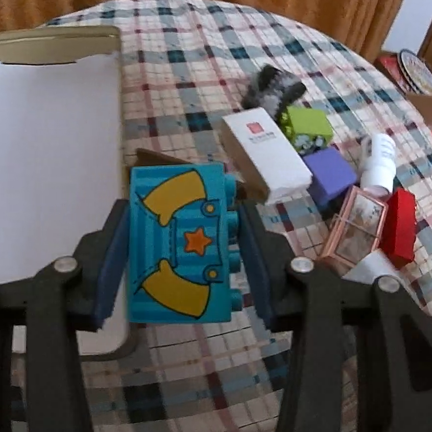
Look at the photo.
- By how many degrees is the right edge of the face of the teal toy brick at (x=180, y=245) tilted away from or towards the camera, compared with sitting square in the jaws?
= Towards the camera by 7 deg
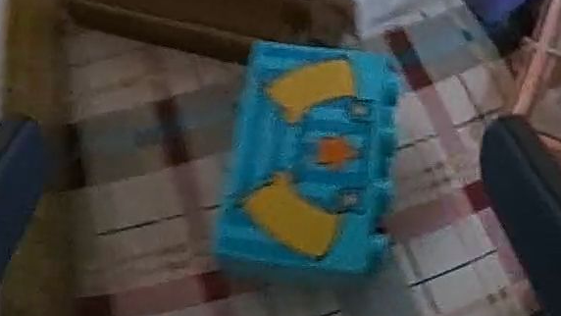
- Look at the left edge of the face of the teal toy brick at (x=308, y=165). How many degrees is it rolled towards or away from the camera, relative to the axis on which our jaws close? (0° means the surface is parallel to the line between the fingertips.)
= Away from the camera by 4 deg
